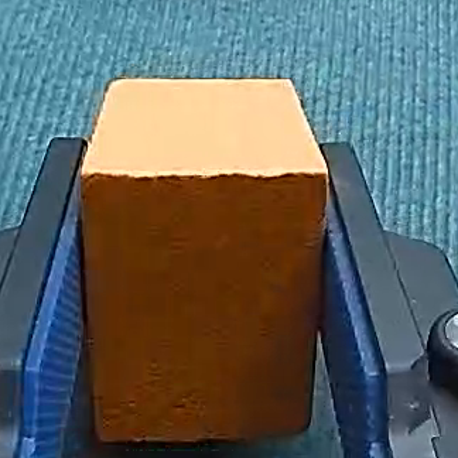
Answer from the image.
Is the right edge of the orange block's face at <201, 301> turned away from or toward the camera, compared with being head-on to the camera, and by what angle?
Away from the camera by 2°
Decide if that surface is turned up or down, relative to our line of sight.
Down
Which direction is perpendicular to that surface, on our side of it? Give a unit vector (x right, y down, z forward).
x=0.06, y=0.44, z=-0.90
